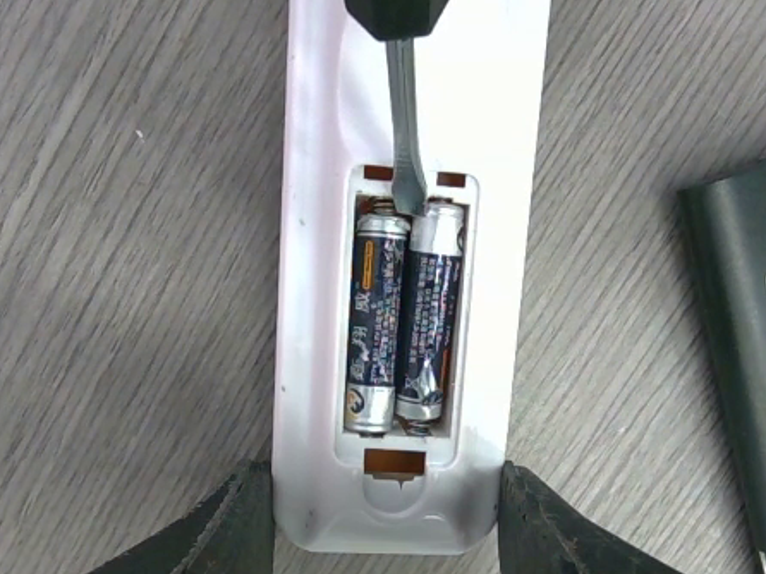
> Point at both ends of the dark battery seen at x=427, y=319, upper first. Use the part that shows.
x=442, y=202 and x=413, y=432
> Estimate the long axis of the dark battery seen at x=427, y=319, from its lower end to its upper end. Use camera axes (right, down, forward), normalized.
(0.11, -0.99, -0.06)
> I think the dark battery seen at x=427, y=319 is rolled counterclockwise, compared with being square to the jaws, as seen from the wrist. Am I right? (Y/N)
N
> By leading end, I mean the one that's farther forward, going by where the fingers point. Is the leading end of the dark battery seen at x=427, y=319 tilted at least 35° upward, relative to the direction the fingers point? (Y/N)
Y
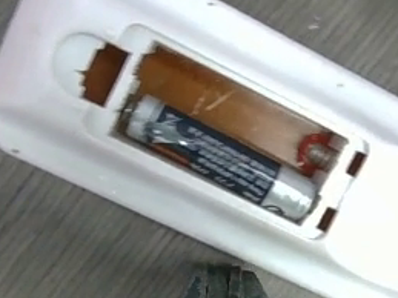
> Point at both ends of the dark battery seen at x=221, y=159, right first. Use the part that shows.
x=311, y=209 and x=129, y=109
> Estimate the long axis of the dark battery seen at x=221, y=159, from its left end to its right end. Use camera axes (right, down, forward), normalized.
(0.88, 0.48, 0.01)
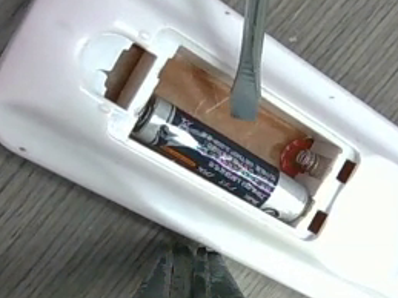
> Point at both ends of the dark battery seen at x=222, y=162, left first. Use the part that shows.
x=140, y=113 and x=305, y=211
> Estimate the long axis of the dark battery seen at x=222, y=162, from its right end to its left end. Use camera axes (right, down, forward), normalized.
(-0.82, -0.48, -0.32)
